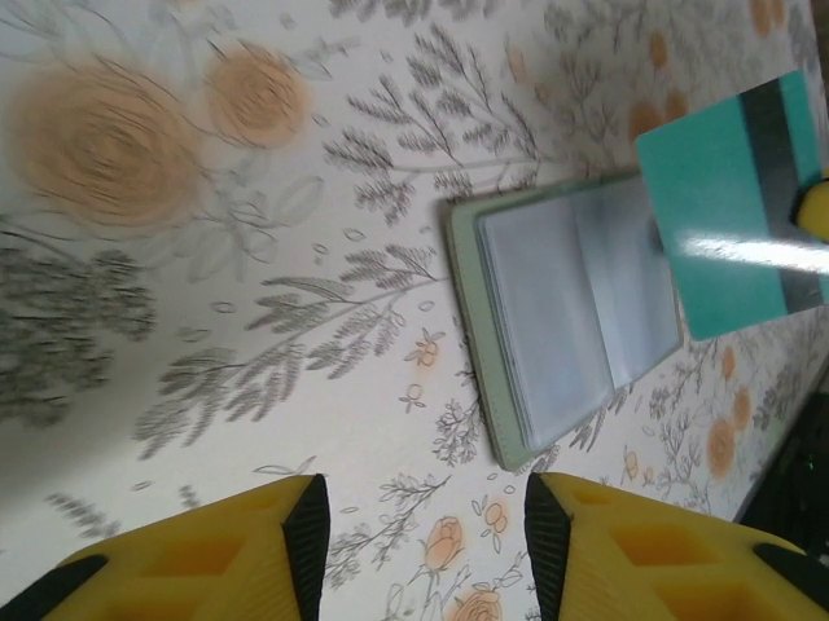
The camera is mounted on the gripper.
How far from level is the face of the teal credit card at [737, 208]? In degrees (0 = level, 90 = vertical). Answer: 53 degrees
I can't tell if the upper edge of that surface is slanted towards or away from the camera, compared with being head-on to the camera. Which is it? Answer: towards the camera
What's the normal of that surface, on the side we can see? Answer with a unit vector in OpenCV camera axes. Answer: x=-0.18, y=0.41, z=-0.89
